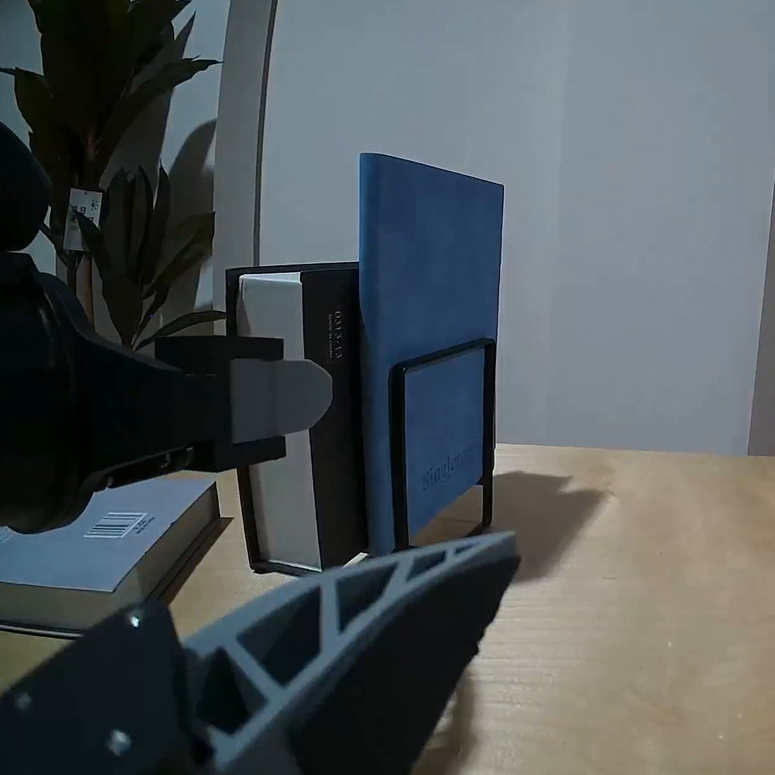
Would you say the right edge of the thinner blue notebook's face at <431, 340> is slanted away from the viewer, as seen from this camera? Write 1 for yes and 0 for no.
1

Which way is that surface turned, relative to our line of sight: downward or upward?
Downward.

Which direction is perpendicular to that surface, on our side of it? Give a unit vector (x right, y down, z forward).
(0.85, 0.11, -0.52)

